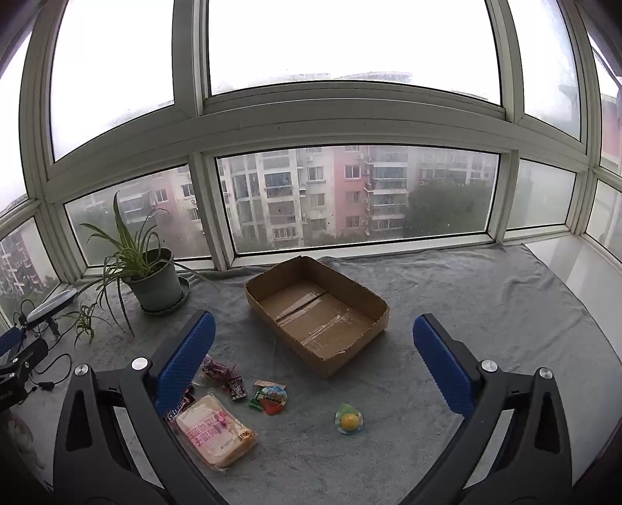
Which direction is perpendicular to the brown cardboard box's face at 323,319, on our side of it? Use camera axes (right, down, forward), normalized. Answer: x=-0.08, y=-0.85, z=-0.52
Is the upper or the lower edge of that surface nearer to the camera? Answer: lower
